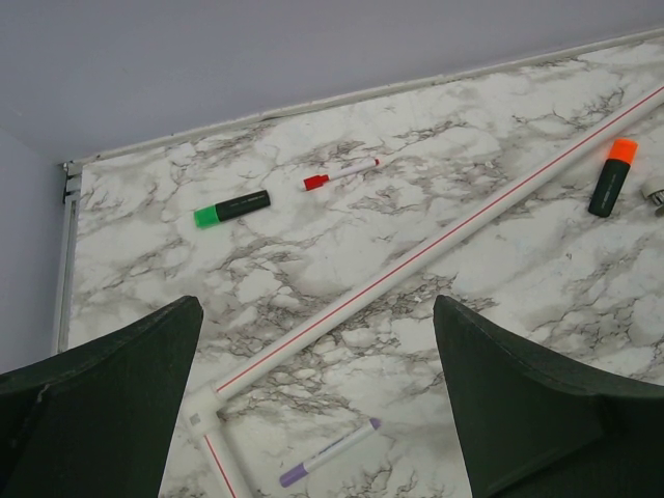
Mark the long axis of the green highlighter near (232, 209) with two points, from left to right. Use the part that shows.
(194, 221) and (269, 197)
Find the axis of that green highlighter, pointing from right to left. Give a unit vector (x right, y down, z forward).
[-0.95, 0.31, -0.02]
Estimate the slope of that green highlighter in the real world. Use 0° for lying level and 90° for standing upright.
3°
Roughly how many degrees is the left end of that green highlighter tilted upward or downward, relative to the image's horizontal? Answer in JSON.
{"direction": "down", "degrees": 18}
